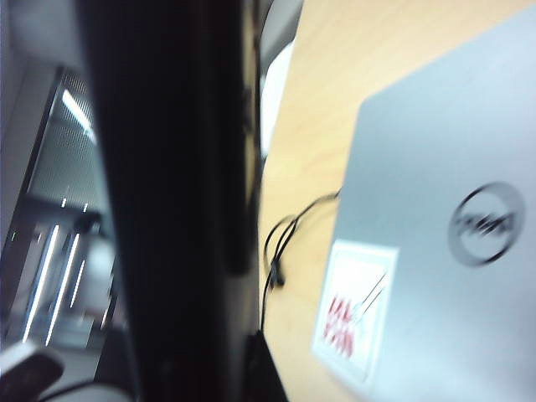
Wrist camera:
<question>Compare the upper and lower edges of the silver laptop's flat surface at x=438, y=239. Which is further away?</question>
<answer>Upper</answer>
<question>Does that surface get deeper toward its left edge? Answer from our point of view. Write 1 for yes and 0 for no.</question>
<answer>1</answer>
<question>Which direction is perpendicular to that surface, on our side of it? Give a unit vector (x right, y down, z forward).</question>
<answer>x=-0.93, y=-0.23, z=-0.28</answer>
